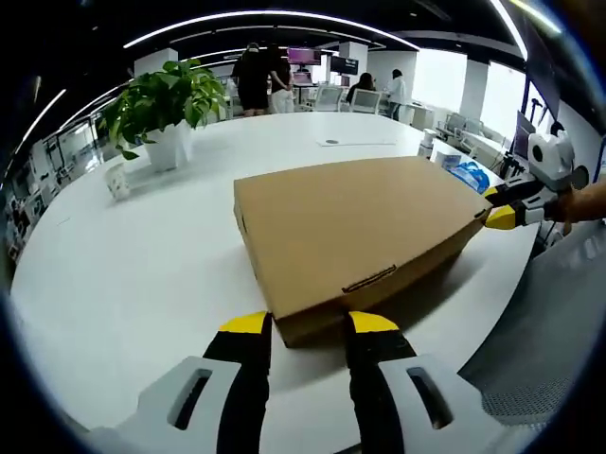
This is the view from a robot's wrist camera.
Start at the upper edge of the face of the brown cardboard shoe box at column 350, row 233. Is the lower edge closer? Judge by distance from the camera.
Yes.
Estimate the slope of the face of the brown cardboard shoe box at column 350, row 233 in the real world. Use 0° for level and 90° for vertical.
2 degrees.
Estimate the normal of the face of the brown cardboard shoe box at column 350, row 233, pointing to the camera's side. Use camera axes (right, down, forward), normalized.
x=0.02, y=-0.72, z=-0.69
